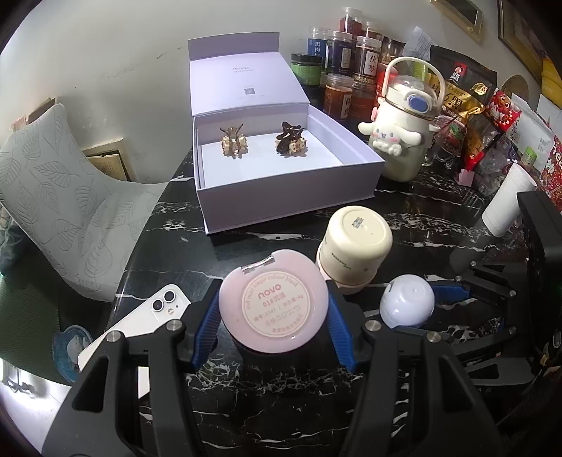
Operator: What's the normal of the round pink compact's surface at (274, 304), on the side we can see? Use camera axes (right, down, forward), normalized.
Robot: [0.07, -0.53, -0.85]
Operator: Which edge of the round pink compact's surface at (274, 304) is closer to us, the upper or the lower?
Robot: Lower
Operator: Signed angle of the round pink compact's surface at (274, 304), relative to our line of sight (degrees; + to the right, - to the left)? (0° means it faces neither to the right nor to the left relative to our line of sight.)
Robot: 2
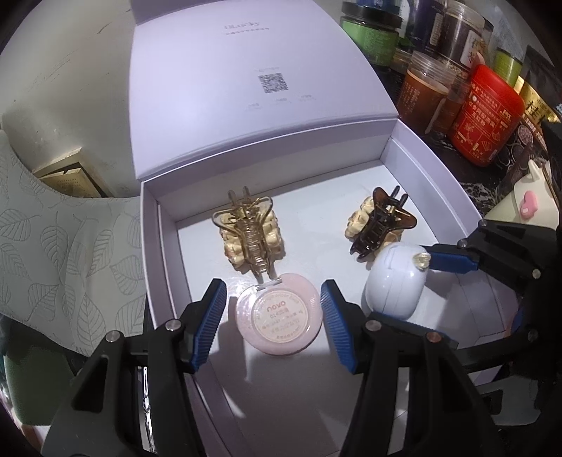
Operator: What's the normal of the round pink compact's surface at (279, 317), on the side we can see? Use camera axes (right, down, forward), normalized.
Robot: [0.05, -0.43, -0.90]
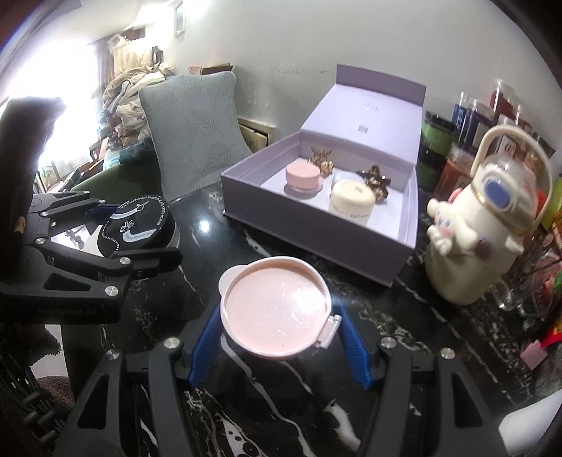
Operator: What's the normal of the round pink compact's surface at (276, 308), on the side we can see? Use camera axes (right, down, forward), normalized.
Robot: [-0.02, -0.70, -0.71]
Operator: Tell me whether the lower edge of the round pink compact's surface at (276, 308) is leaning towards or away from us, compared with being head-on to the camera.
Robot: Towards
